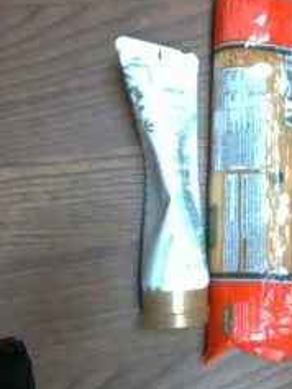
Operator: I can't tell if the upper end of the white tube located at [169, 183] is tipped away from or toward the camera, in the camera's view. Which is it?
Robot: Away from the camera
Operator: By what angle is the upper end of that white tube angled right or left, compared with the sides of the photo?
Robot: Left by 3 degrees
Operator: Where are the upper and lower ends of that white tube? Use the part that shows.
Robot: [162, 38] and [177, 327]
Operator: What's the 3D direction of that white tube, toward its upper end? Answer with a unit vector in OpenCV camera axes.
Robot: (-0.05, -0.99, 0.13)
